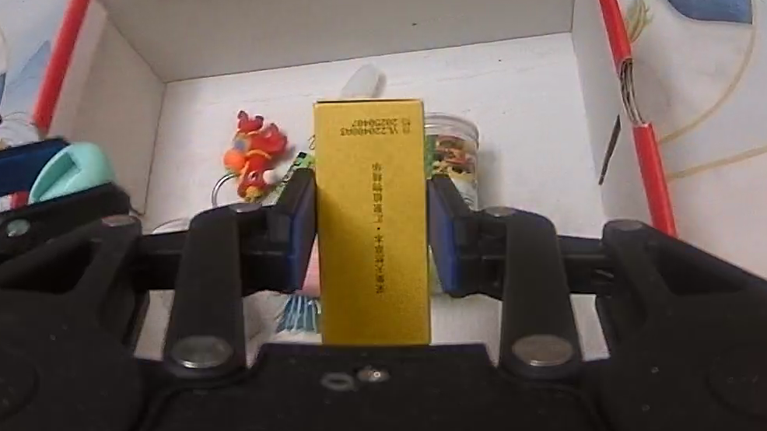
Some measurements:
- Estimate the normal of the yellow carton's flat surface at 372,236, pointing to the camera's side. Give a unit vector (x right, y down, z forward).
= x=0.02, y=0.03, z=-1.00
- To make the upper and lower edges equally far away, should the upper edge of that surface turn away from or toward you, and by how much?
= turn it away from me by 4°
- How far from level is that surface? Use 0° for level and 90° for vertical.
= 24°
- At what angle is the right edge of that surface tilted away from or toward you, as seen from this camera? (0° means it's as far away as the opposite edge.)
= 0°
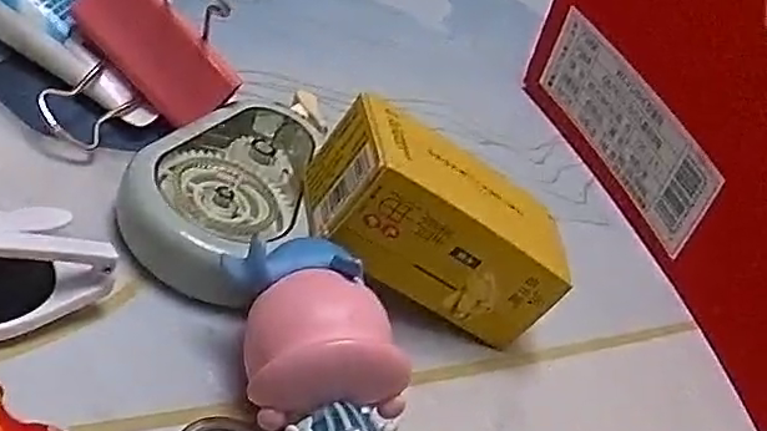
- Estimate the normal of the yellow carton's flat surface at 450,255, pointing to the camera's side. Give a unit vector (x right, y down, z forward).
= x=0.16, y=0.64, z=-0.75
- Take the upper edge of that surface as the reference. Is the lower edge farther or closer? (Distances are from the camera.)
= farther
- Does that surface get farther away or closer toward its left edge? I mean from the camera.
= closer
